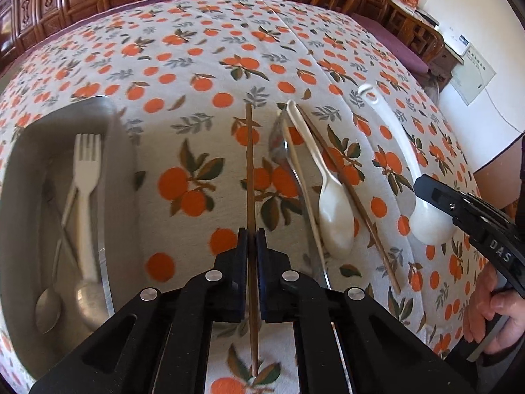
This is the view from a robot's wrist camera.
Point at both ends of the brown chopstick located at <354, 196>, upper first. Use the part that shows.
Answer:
<296, 104> and <398, 294>
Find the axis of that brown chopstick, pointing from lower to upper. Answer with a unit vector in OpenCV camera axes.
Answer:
(-0.44, -0.87, 0.21)
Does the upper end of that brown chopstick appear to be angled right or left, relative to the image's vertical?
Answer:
Left
